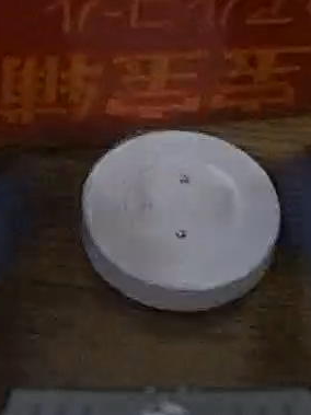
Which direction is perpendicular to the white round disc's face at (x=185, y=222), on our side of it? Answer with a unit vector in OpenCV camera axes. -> [0.08, -0.50, -0.86]
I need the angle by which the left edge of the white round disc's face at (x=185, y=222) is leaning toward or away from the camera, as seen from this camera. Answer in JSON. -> {"direction": "toward", "degrees": 7}
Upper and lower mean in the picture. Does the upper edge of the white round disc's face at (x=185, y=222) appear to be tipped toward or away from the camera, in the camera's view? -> away
